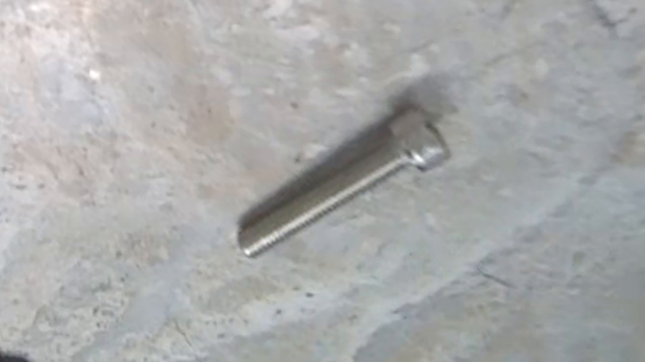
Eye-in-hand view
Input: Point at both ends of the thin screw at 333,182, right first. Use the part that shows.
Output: 433,120 and 237,242
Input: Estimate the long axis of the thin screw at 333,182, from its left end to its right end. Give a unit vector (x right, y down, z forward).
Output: [0.82, -0.52, -0.22]
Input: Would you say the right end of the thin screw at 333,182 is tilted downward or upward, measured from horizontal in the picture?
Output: upward
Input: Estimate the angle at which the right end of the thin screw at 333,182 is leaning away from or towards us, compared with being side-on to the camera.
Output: towards us by 13 deg
